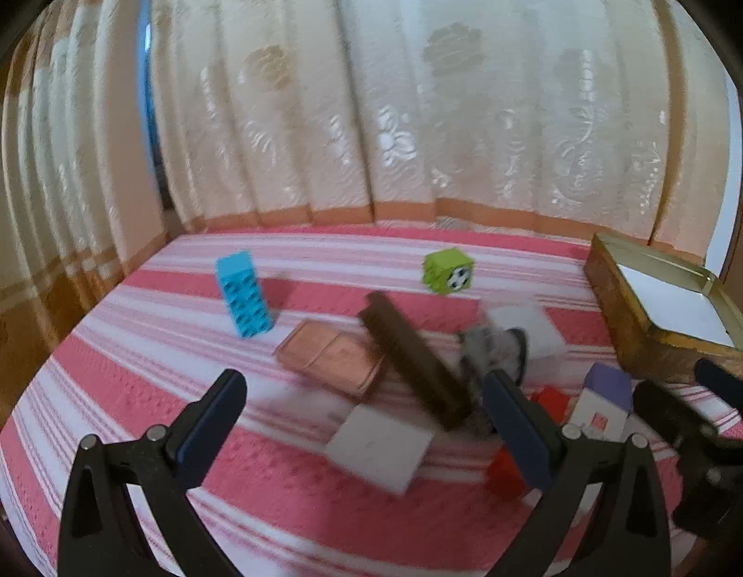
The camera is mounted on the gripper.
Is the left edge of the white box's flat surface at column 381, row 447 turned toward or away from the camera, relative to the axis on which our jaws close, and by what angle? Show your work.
Normal (right, down, forward): (-0.05, -0.84, -0.54)
Line between the fingertips: (1.00, 0.01, 0.04)
Result: 5° away
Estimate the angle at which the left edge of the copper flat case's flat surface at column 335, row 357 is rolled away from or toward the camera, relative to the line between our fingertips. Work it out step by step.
Normal (right, down, forward): (-0.08, -0.78, -0.62)
Line between the fingertips: (1.00, 0.01, 0.04)
Result: 6° away
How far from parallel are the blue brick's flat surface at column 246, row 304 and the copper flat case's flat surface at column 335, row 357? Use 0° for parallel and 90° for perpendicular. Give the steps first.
Normal (right, down, forward): (0.44, 0.44, -0.78)
Other normal: (-0.08, -0.78, -0.62)
Result: 84°
